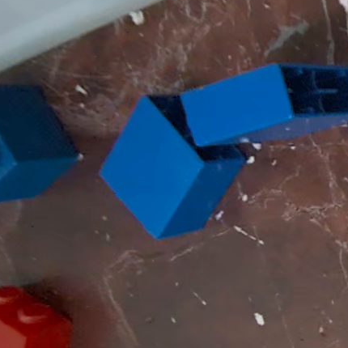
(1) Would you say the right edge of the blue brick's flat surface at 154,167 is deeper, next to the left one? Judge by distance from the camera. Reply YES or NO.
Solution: NO
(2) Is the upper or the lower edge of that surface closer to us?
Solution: the upper edge
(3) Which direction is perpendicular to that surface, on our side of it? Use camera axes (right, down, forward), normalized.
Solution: (-0.81, 0.14, -0.57)
